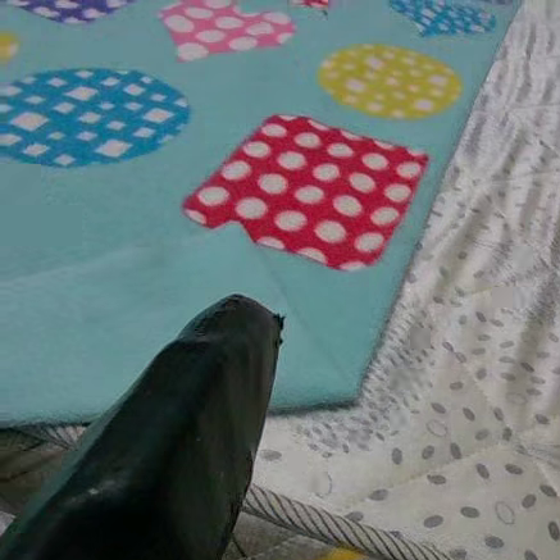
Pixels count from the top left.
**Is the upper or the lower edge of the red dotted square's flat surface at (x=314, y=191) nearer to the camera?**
lower

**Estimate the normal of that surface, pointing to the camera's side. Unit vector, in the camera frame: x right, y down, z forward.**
x=-0.04, y=-0.67, z=-0.74

